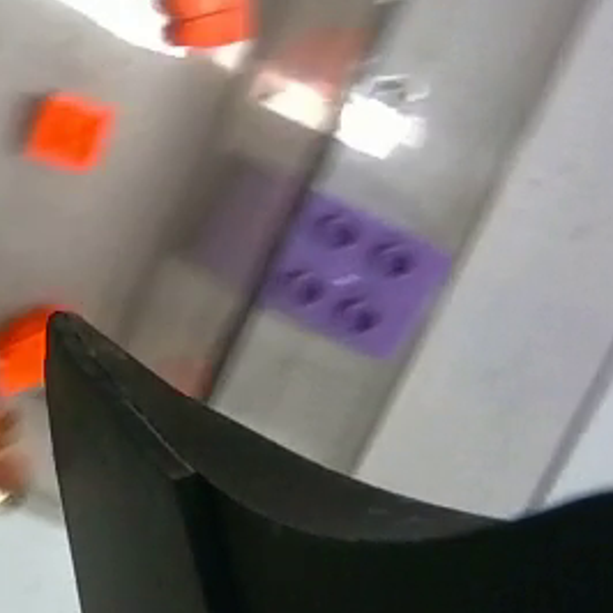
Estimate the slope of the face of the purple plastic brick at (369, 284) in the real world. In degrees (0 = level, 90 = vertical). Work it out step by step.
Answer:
Normal (right, down, forward): [0.43, 0.30, -0.85]
Up: [0.39, 0.28, -0.88]
Result: 3 degrees
